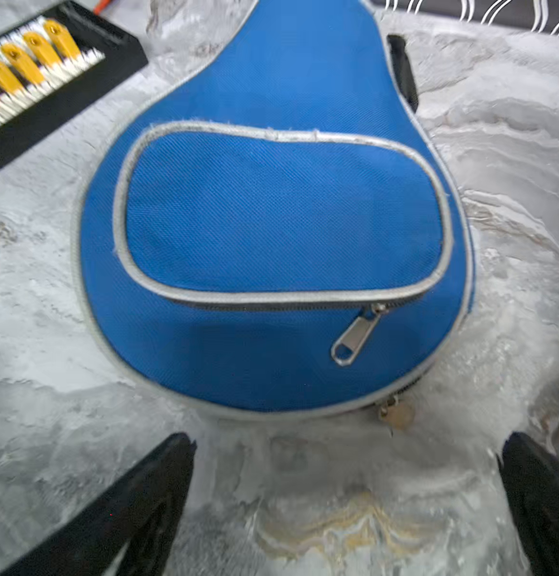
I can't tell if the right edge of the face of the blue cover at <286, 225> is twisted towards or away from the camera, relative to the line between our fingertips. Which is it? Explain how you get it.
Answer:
Normal (right, down, forward): [-0.07, -0.29, -0.95]
Line between the fingertips: [0.98, 0.00, -0.22]
Result: away from the camera
